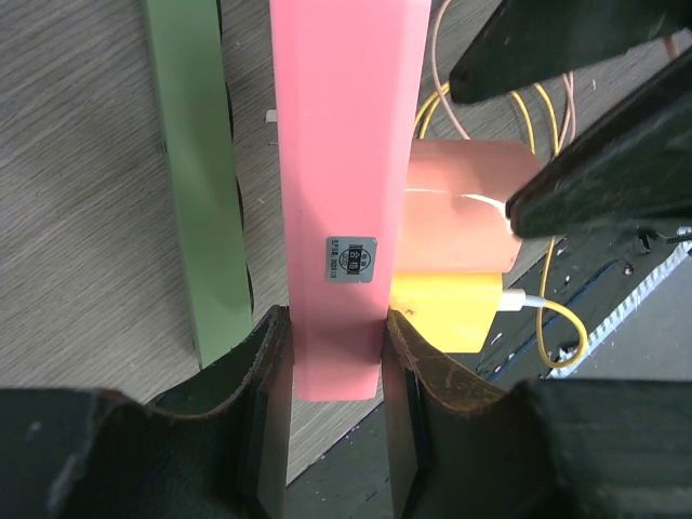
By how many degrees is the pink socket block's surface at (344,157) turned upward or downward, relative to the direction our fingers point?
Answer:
11° up
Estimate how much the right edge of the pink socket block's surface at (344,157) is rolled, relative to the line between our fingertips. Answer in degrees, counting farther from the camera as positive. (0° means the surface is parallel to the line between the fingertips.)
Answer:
3
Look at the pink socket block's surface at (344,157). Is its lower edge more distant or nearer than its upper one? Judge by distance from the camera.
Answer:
more distant
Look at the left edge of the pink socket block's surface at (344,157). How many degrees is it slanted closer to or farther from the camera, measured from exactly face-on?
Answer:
3° closer
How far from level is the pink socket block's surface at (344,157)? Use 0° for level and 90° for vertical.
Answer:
32°
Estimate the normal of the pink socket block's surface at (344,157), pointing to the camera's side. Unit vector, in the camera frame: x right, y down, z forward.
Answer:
x=0.05, y=0.63, z=-0.77
